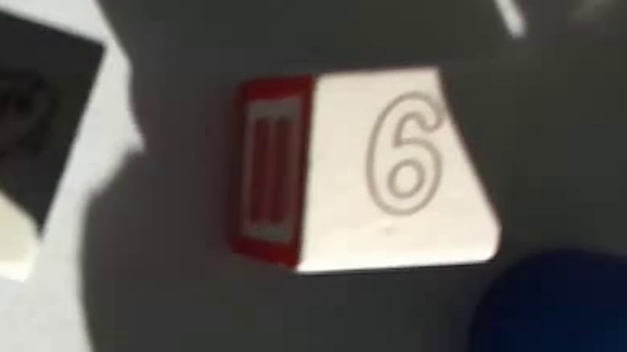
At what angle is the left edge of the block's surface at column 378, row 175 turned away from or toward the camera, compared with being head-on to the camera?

27 degrees toward.

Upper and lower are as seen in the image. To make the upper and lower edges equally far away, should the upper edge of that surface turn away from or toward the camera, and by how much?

Turn it 5 degrees away from the camera.

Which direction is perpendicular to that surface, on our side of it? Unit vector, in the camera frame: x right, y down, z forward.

x=0.41, y=0.07, z=-0.91

